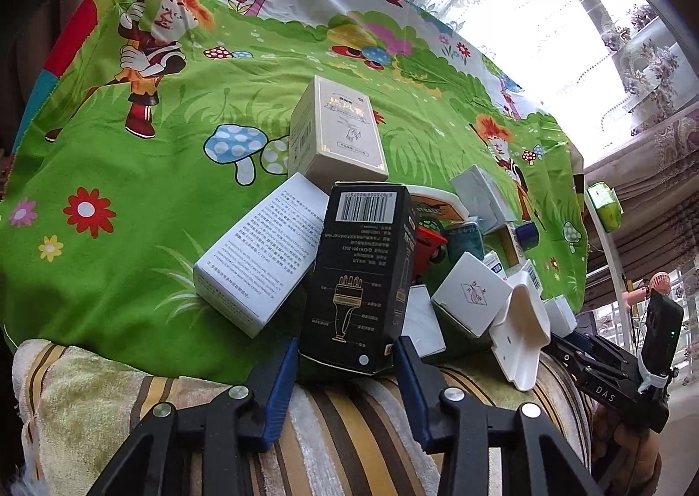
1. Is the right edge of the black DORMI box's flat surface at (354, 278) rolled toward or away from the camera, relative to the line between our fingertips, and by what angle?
toward by 20 degrees
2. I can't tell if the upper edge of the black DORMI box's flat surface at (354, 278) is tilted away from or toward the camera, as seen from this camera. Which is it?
away
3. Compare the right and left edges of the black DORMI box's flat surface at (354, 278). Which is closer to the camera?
right
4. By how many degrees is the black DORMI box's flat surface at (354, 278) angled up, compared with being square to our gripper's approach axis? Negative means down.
31
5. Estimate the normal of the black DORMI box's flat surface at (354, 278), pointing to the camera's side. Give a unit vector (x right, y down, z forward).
[-0.32, -0.33, -0.89]
